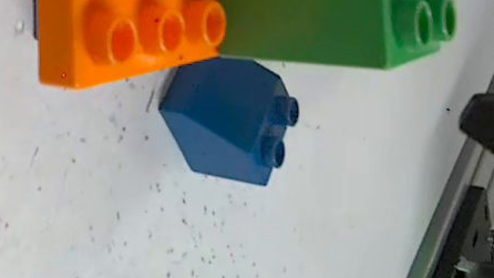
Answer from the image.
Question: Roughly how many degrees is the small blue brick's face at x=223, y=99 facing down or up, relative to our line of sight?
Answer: 13 degrees up

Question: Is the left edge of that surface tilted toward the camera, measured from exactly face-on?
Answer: no

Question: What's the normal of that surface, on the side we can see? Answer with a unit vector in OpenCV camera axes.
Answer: (-0.21, -0.17, -0.96)

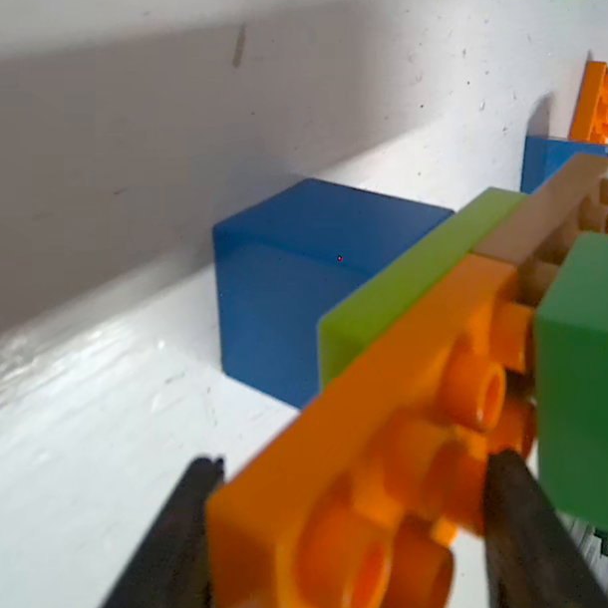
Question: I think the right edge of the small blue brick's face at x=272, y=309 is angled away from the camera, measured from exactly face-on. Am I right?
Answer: no

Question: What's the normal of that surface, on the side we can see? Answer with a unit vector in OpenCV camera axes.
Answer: (-0.44, 0.45, -0.78)

